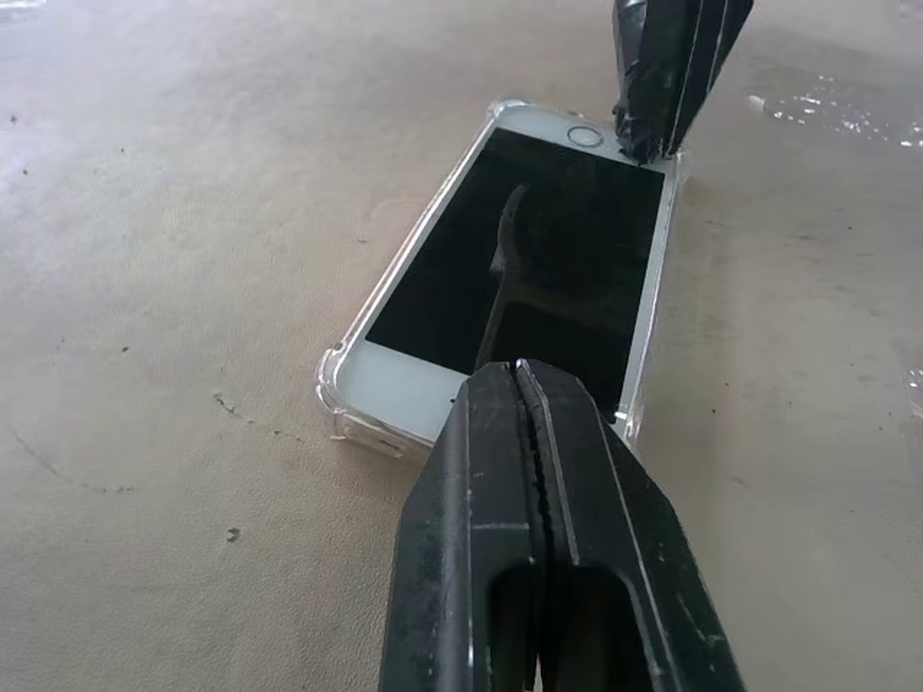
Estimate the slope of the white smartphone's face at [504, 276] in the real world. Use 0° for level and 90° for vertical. 1 deg.
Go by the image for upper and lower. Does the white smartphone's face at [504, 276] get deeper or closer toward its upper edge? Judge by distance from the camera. Deeper.
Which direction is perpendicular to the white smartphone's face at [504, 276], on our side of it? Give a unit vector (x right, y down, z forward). x=0.06, y=-0.59, z=-0.80
